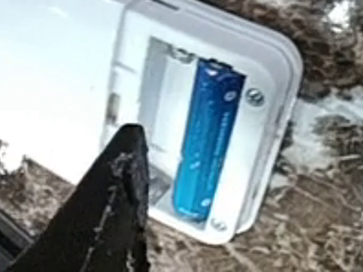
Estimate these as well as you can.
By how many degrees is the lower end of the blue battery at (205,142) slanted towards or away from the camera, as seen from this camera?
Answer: away by 35 degrees
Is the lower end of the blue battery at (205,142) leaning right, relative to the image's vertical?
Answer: no
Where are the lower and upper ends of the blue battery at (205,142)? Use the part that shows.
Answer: (188,220) and (223,63)
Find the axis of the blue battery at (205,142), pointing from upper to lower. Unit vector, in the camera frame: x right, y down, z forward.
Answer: x=-0.17, y=0.81, z=0.57
